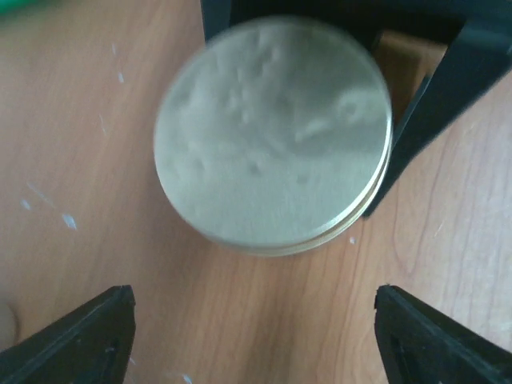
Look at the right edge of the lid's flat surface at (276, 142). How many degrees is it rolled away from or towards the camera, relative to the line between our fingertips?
Towards by 14 degrees
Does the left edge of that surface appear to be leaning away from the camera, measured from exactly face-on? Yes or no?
Yes
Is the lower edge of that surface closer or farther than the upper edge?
Closer
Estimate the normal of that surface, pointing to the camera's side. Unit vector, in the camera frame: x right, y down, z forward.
(-0.25, -0.21, -0.95)
